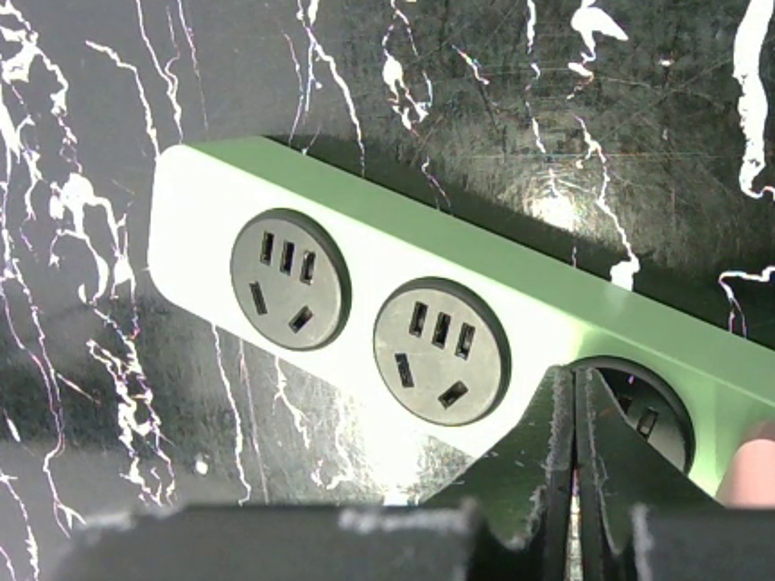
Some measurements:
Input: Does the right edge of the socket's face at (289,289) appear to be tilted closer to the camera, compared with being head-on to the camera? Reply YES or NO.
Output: YES
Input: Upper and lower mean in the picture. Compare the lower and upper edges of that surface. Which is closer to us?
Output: upper
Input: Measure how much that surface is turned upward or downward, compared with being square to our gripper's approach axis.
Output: 35 degrees up
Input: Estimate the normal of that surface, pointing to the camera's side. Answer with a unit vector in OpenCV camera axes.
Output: [-0.57, 0.25, -0.78]
